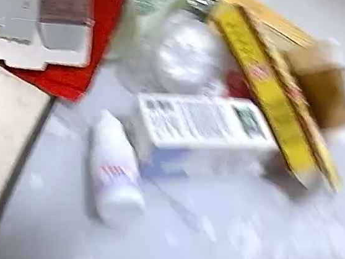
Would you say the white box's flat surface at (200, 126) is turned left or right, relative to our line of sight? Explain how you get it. Normal (right, down, forward): x=0.38, y=-0.59, z=-0.71
Result: right
